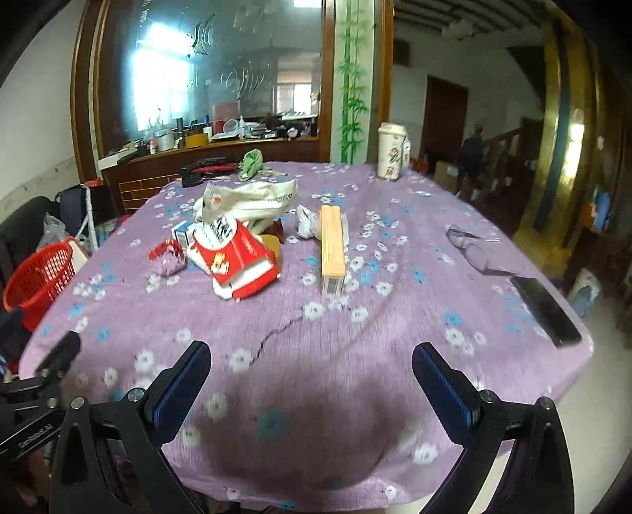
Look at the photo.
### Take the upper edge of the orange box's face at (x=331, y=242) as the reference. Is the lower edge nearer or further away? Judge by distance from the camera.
Nearer

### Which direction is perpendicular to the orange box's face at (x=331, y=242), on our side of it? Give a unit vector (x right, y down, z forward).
x=0.07, y=-0.57, z=-0.82

